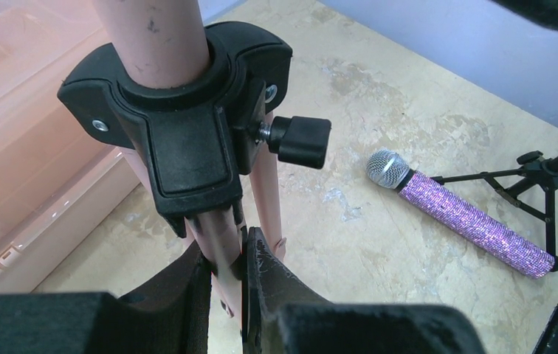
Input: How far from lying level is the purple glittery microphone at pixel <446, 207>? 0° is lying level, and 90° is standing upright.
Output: 3°.
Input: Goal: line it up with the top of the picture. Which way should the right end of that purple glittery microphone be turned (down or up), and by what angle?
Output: Turn it up by 33°.
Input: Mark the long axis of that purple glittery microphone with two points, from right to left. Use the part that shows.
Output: <546, 273> and <370, 157>
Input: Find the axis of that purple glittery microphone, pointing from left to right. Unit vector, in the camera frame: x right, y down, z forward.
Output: x=0.78, y=0.58, z=-0.21
